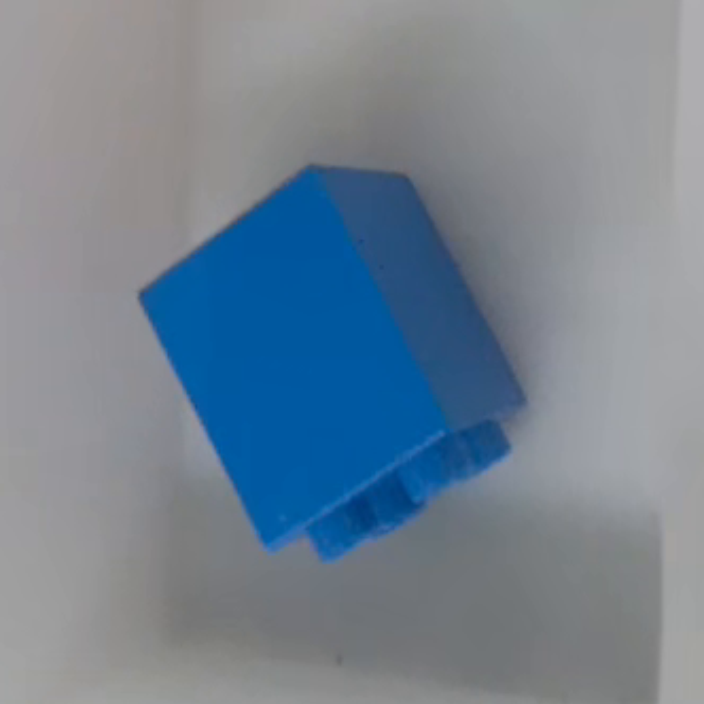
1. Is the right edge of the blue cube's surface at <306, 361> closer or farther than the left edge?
closer
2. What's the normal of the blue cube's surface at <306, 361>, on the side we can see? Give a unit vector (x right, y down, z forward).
x=-0.45, y=0.05, z=-0.89
